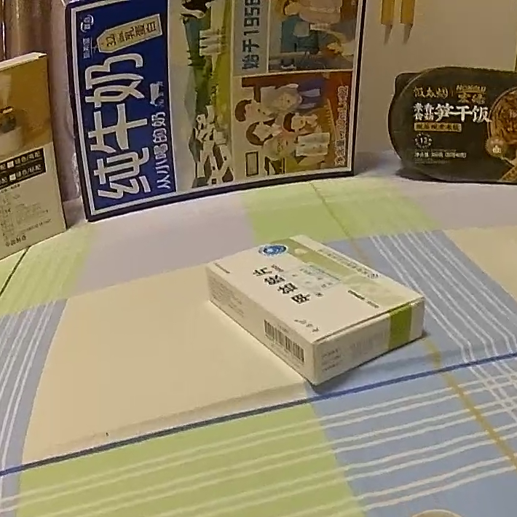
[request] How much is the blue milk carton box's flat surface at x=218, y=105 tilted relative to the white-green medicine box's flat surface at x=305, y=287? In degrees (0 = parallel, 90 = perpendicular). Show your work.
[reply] Normal (right, down, forward): (0.20, 0.38, -0.90)
Other normal: (-0.10, -0.91, -0.40)
Result: 90 deg
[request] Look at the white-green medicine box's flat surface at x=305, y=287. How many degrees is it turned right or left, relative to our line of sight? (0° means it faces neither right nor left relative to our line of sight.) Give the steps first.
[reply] Normal (right, down, forward): (-0.10, -0.91, -0.40)
Result: left by 7 deg
